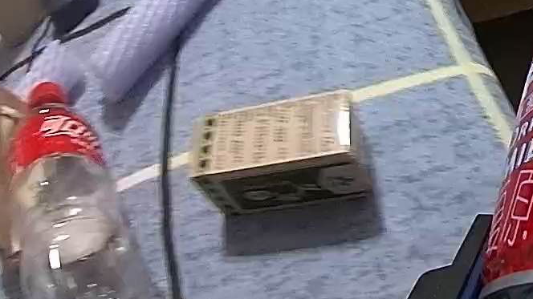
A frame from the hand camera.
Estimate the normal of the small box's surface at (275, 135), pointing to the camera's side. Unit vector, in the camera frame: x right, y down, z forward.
x=-0.39, y=-0.54, z=-0.75
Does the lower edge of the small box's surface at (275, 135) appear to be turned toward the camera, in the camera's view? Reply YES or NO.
YES
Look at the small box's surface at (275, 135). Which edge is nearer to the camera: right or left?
Right.
